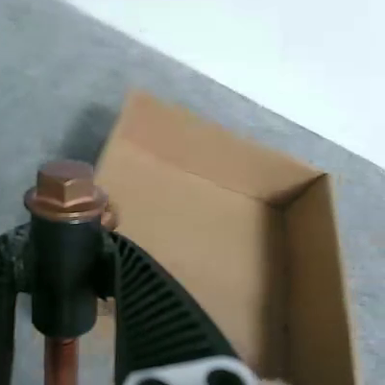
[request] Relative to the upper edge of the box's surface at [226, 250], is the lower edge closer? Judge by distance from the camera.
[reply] yes
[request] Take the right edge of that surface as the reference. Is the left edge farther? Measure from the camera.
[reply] no
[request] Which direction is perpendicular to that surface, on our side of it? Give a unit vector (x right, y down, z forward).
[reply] x=0.43, y=-0.57, z=-0.70
